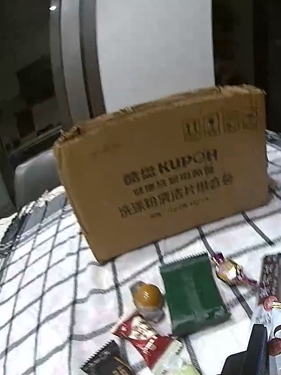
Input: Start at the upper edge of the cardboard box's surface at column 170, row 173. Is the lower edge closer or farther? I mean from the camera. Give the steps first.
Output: Normal (right, down, forward): x=0.06, y=0.39, z=-0.92
Result: farther
